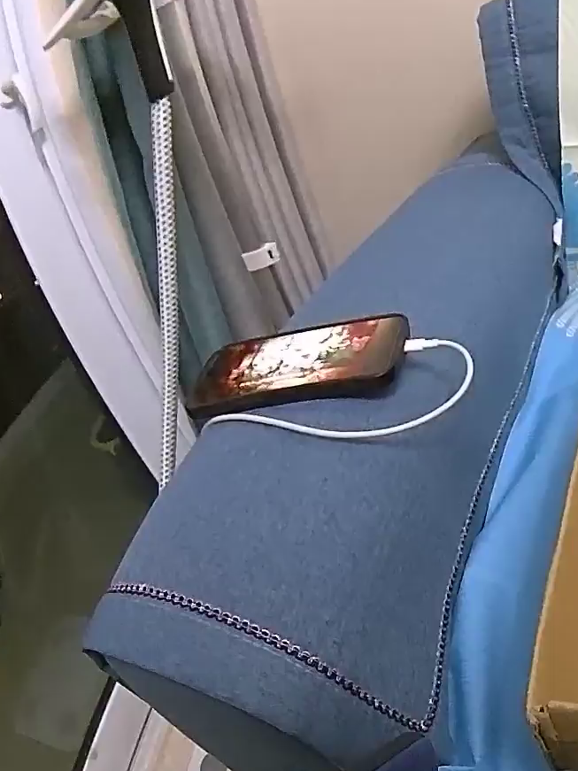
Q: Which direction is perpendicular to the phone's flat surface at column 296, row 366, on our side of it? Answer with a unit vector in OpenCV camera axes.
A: x=-0.34, y=-0.78, z=-0.52
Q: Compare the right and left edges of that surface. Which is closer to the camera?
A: right
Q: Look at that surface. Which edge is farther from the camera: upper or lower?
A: upper
